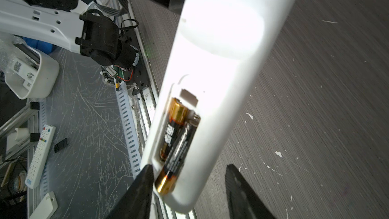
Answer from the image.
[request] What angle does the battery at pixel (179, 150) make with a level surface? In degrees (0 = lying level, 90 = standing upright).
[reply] 11°.
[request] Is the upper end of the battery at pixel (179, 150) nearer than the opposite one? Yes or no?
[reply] Yes.
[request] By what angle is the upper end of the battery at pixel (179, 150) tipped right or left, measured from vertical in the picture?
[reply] Right by 24°.
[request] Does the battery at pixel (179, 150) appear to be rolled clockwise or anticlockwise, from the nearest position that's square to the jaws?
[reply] Clockwise.
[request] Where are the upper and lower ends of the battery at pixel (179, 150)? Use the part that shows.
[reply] (195, 114) and (160, 194)
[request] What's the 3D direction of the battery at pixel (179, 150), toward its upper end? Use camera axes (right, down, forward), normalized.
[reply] (0.40, -0.86, -0.31)
